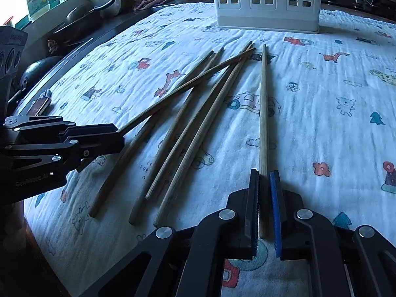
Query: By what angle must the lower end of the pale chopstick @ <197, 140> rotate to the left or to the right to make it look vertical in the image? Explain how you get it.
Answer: Ends: lower <156, 226>; upper <246, 57>
Result: turn it right by 28°
